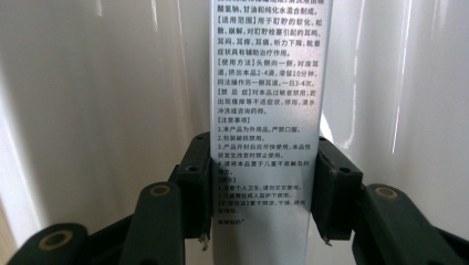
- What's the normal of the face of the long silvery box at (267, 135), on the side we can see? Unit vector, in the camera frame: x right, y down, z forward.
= (0.05, 0.20, -0.98)
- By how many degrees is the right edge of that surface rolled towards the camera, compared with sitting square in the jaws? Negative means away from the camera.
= -2
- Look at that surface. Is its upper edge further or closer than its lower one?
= closer
